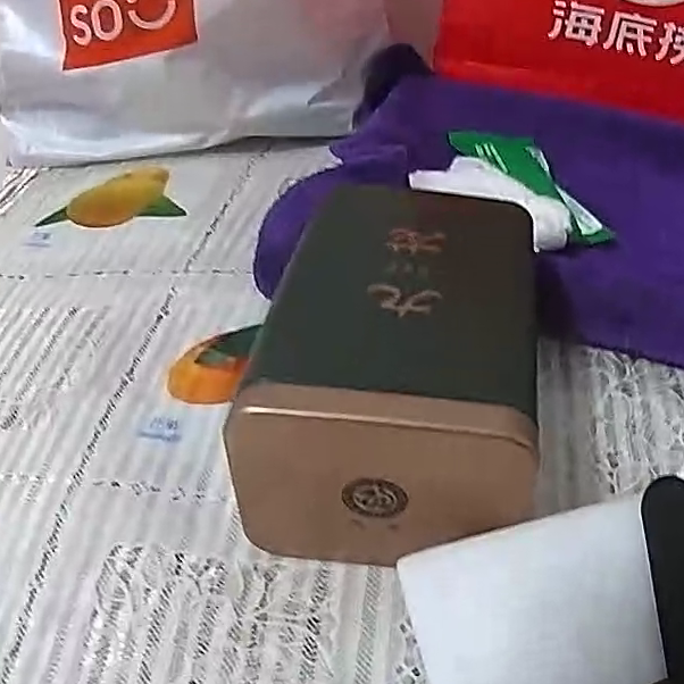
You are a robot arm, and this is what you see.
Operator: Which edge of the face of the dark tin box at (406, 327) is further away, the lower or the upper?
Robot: upper
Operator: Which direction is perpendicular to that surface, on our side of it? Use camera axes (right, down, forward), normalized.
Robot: x=-0.01, y=-0.76, z=-0.65
